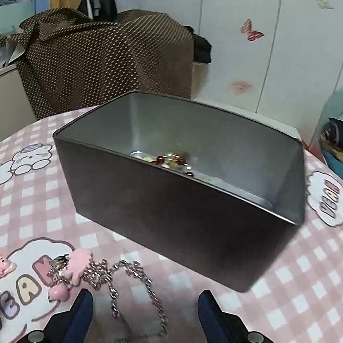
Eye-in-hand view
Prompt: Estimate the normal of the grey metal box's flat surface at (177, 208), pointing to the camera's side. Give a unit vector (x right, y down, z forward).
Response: [-0.43, 0.52, -0.73]

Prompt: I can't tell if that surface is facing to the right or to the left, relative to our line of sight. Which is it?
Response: left

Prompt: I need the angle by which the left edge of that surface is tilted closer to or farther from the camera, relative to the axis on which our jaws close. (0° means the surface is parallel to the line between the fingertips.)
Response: farther by 30°

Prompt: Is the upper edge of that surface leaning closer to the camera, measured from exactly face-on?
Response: yep

